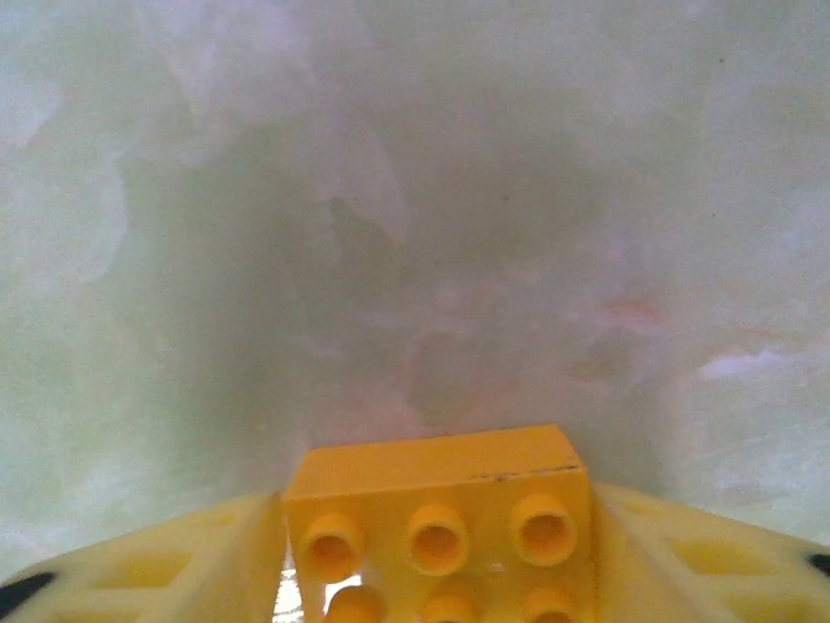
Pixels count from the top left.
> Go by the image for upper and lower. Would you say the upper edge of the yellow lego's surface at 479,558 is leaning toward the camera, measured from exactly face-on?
yes
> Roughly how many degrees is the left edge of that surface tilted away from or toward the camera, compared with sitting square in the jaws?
1° away
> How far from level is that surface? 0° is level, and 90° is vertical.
5°
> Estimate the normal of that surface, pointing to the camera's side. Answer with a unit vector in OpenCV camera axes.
[-0.03, 0.07, -1.00]
